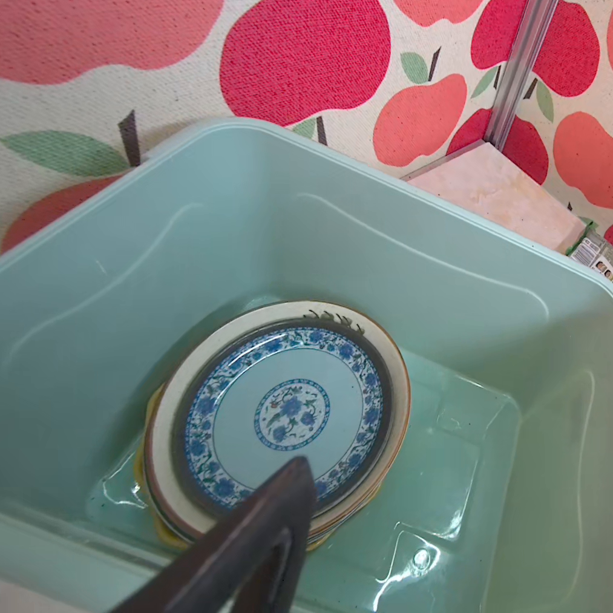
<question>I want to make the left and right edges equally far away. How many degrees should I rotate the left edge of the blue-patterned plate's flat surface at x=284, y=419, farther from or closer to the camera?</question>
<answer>turn it 4 degrees closer to the camera</answer>
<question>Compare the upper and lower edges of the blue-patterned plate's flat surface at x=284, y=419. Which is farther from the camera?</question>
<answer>upper</answer>
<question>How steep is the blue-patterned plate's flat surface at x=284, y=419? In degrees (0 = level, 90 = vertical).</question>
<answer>0 degrees</answer>
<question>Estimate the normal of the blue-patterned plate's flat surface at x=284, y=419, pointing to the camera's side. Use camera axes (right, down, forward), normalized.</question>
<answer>(-0.02, -0.54, -0.84)</answer>
